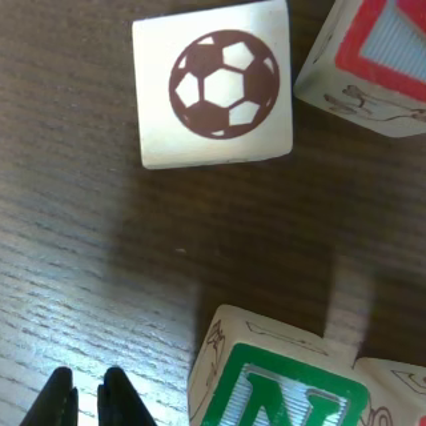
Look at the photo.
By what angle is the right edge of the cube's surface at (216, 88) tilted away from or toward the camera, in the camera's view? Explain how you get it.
Normal (right, down, forward): (0.10, 0.08, -0.99)
Result: 6° away from the camera
